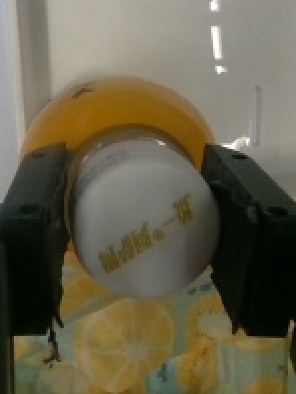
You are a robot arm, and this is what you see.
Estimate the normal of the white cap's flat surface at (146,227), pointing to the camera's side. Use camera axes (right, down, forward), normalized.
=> [0.18, 0.21, -0.96]
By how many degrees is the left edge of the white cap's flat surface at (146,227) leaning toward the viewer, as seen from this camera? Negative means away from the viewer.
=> 11
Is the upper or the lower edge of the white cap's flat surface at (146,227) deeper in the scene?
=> Lower
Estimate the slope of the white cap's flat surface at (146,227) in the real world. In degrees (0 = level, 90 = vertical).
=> 5 deg
